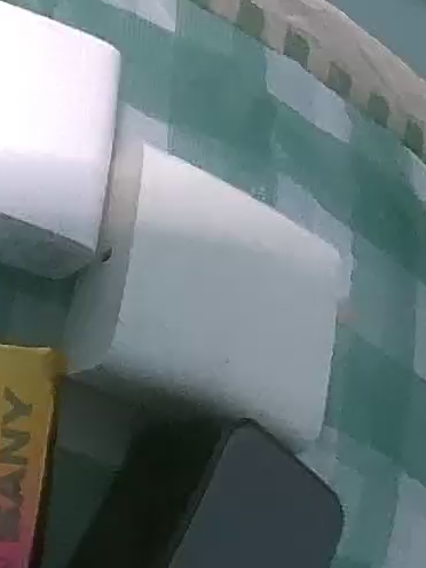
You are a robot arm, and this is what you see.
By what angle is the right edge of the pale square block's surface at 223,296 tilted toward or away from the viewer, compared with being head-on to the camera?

36 degrees away from the viewer

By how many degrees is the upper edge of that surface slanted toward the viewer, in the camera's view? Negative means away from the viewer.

-16

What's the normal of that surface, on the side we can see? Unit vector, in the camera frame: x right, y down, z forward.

x=0.57, y=-0.24, z=-0.79

